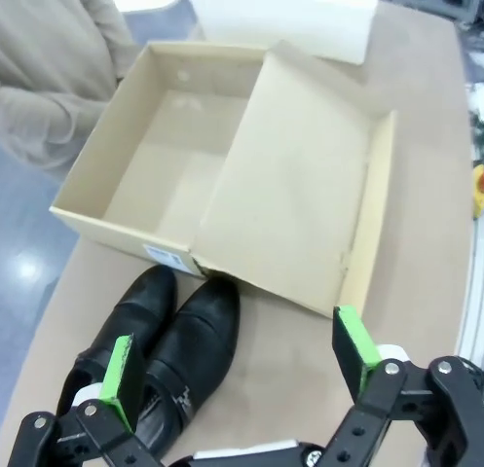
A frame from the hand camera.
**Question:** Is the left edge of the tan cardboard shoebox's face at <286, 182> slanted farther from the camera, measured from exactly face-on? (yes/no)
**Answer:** no

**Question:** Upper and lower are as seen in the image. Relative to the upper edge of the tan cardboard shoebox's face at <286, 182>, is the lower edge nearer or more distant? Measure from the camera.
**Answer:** nearer

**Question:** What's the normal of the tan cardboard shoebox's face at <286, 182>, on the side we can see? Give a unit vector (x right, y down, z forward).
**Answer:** [0.45, -0.15, -0.88]

